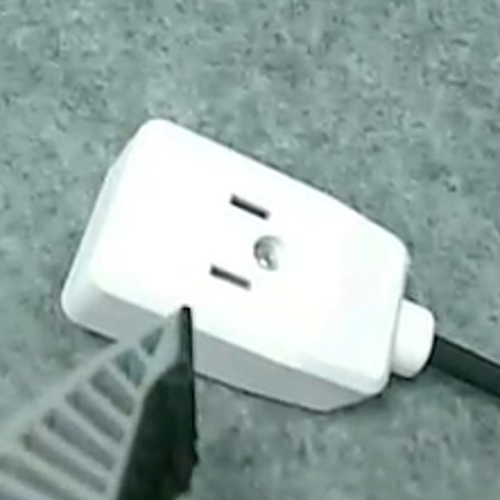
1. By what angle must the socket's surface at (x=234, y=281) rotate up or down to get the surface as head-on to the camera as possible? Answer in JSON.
{"turn": "down", "degrees": 19}
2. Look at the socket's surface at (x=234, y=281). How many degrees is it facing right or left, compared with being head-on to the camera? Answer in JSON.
{"direction": "right", "degrees": 18}
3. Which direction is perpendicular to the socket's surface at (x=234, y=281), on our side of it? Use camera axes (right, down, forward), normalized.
x=0.31, y=-0.33, z=-0.89
